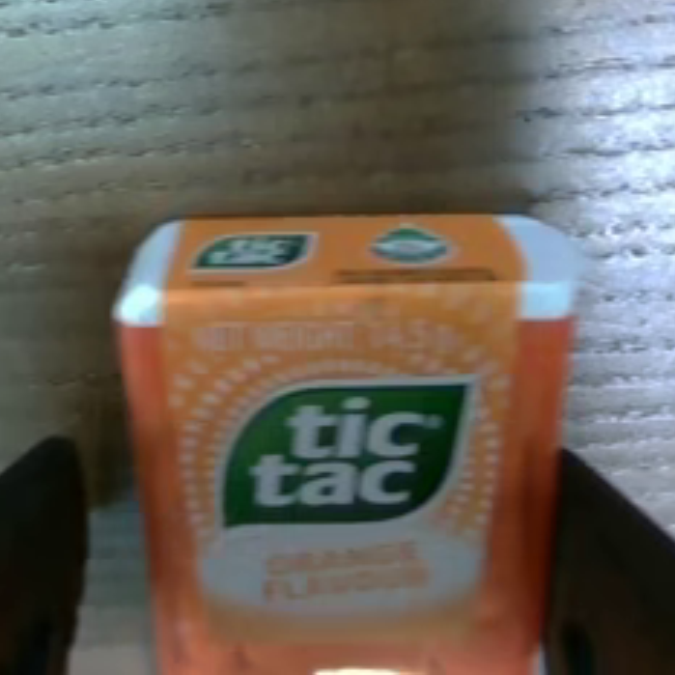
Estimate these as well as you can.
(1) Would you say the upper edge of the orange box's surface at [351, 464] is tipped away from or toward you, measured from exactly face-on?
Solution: toward me
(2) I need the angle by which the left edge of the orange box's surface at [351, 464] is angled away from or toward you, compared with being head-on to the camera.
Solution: toward me by 4°
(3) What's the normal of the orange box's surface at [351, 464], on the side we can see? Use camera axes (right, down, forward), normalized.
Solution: [0.04, 0.46, -0.89]
